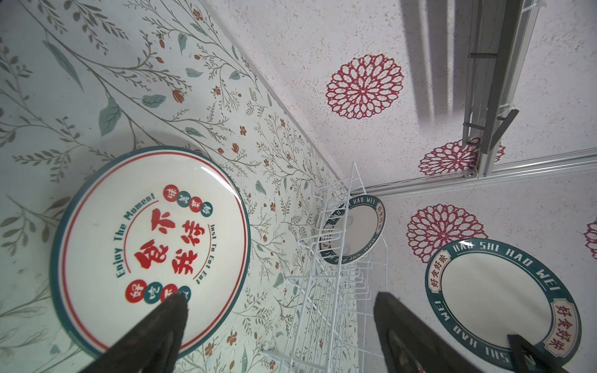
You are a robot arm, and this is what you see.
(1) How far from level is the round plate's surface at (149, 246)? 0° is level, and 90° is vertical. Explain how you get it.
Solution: Normal (right, down, forward): [0.85, -0.17, -0.51]
Up: [0.86, -0.17, -0.48]
Result: 1°
